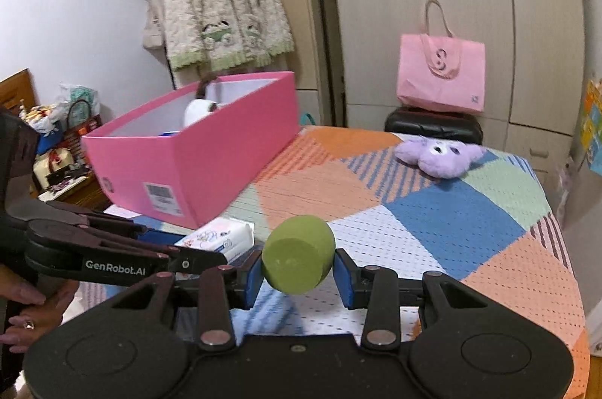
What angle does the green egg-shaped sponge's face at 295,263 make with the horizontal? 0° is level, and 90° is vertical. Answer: 60 deg
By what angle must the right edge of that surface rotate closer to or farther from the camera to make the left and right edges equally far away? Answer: turn it farther from the camera by 11 deg
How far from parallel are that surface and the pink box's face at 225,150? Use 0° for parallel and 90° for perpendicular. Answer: 78 deg
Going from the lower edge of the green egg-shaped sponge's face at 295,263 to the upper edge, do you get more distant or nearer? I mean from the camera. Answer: nearer
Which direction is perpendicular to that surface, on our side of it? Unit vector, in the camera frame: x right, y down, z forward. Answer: [-0.17, 0.08, -0.98]
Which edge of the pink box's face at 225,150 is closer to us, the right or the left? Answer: left
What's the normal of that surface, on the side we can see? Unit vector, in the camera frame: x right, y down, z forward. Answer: [0.92, 0.15, -0.35]
